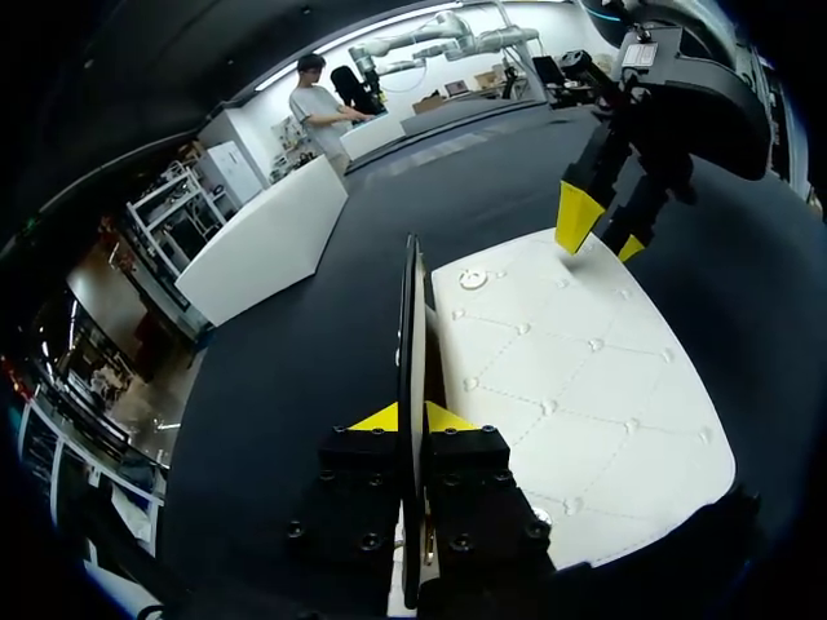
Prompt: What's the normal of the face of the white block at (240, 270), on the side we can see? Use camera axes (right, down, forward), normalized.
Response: (0.06, 0.65, -0.76)

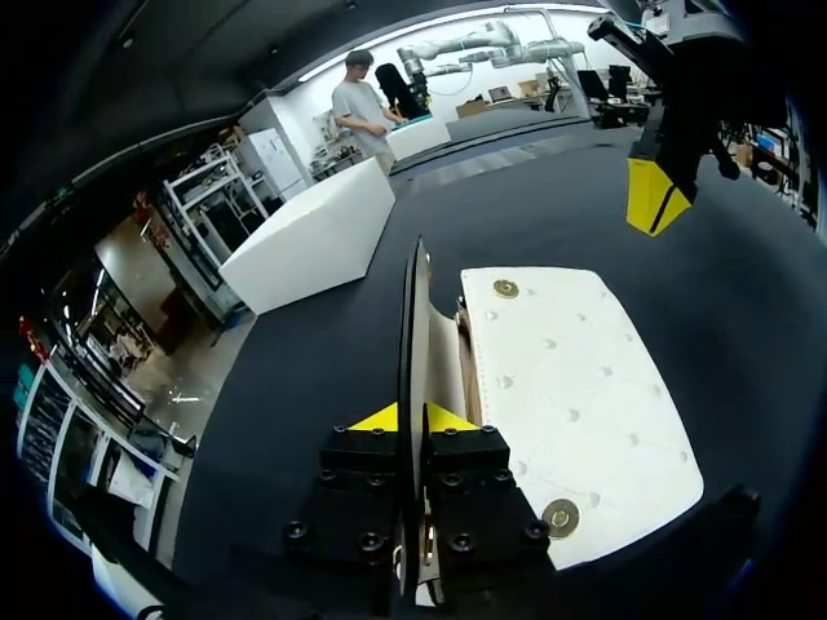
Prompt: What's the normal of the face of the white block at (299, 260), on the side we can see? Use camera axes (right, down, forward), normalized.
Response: (-0.08, 0.65, -0.76)

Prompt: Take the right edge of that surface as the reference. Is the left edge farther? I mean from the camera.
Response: yes

